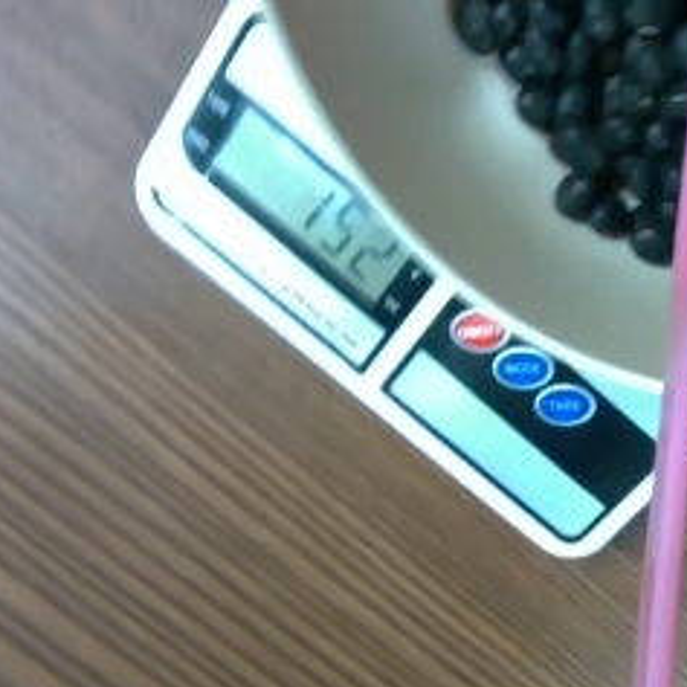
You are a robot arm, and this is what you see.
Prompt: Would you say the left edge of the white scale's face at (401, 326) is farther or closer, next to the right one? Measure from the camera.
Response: farther

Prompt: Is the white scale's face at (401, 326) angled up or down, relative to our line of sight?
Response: down

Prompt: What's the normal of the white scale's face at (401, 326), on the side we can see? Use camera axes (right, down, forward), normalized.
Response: (-0.37, 0.27, -0.89)

